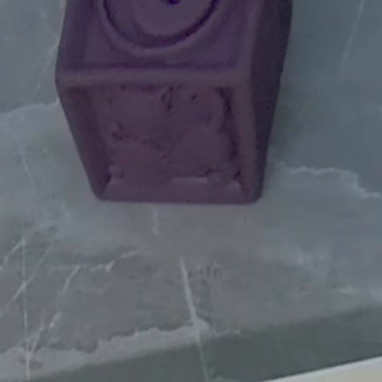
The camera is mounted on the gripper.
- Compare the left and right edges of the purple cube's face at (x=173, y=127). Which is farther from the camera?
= Left
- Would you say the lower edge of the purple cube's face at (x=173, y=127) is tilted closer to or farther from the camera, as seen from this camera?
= Farther
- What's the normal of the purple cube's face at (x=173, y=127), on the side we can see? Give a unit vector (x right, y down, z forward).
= [-0.16, 0.84, -0.51]
